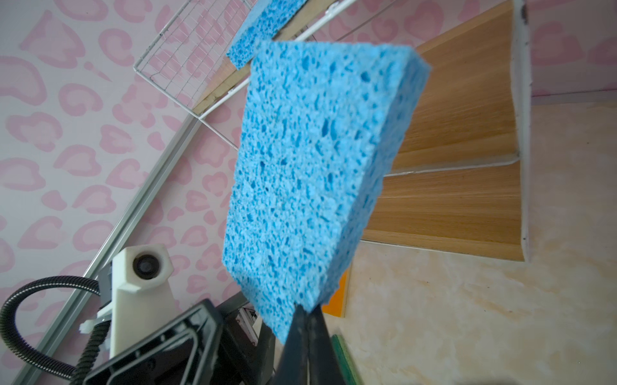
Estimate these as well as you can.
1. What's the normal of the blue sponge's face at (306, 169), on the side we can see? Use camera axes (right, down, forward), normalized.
(-0.67, 0.06, -0.74)
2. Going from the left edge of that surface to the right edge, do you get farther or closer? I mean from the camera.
closer
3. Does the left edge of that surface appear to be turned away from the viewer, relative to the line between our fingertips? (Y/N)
Y
